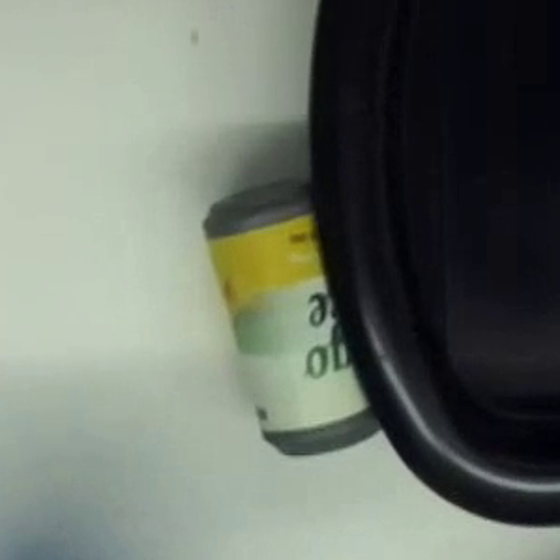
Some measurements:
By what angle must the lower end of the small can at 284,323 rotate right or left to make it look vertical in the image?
Turn it left by 15 degrees.
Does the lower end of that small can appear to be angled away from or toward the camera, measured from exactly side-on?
Away.
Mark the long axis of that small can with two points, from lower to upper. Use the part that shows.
318,454 and 249,189
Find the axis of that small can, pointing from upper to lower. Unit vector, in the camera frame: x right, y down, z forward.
x=0.25, y=0.96, z=0.15
